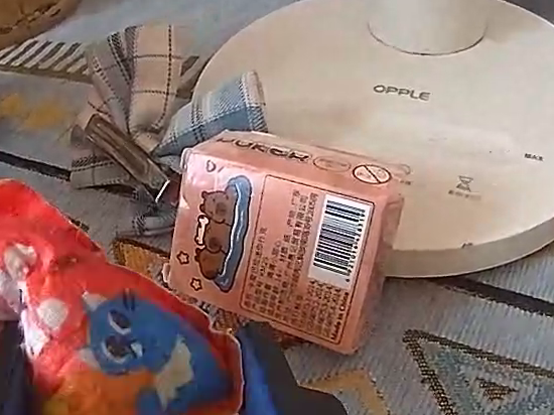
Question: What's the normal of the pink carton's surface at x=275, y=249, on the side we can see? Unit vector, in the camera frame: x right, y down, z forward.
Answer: [-0.41, 0.11, -0.91]

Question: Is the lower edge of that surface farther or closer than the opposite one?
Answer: farther

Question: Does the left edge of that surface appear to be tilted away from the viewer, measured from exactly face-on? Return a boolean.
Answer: true

